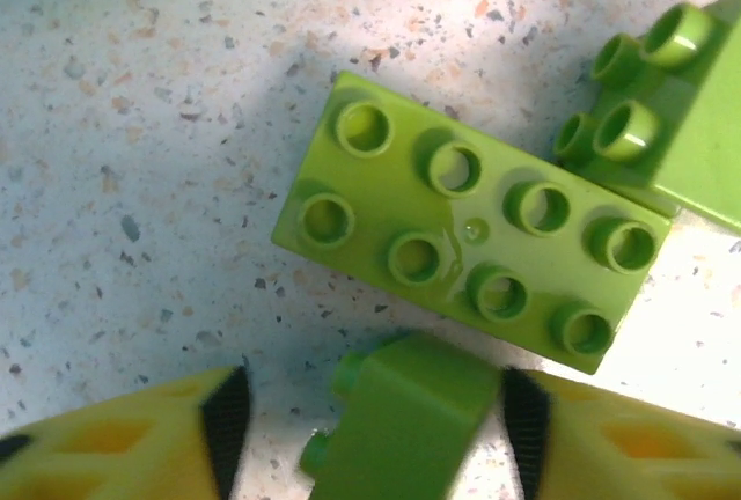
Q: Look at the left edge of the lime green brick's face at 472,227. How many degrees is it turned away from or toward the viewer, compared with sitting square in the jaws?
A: 1° toward.
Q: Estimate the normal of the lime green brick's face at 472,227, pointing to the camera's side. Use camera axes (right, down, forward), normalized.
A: (0.00, 0.18, -0.98)
